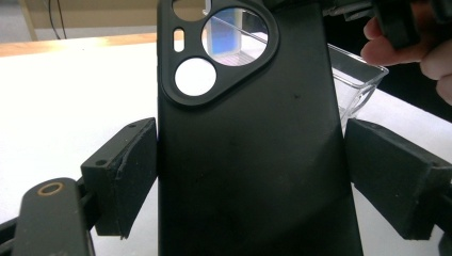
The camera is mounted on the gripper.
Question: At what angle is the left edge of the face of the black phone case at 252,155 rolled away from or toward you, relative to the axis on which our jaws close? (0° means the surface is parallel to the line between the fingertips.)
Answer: away from me by 3 degrees

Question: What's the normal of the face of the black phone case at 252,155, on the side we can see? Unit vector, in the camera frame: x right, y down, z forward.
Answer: [-0.06, -0.20, -0.98]

